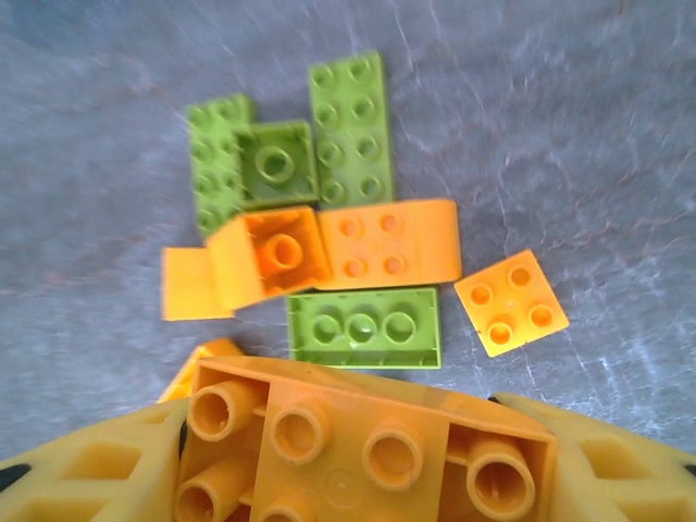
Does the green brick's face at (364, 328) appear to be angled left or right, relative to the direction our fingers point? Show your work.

Normal (right, down, forward): [-0.32, 0.06, -0.95]
Fingers: [0.01, -0.44, 0.90]
Result: left

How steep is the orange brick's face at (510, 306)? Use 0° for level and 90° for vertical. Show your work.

Normal (right, down, forward): [-0.32, 0.03, -0.95]
Up: [-0.32, 0.03, -0.95]
Result: 1 deg

